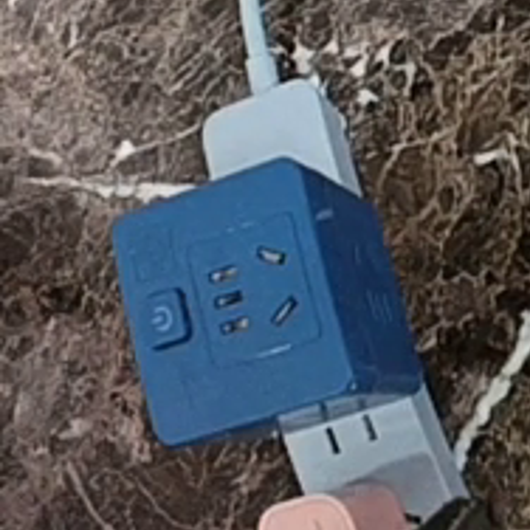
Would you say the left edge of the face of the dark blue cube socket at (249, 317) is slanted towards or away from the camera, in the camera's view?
away
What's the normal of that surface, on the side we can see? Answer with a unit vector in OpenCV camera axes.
(-0.43, -0.12, -0.89)
